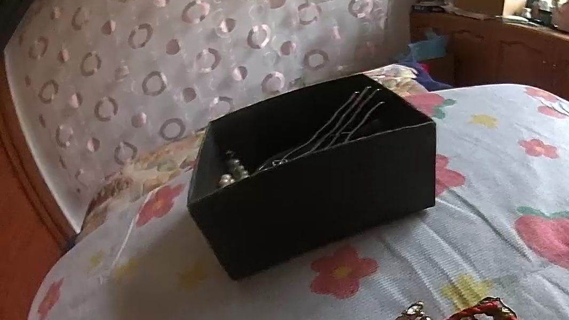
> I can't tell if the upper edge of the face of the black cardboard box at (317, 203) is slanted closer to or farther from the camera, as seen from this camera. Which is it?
closer
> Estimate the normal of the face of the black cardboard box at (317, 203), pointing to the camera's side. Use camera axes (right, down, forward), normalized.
x=0.13, y=0.43, z=-0.90
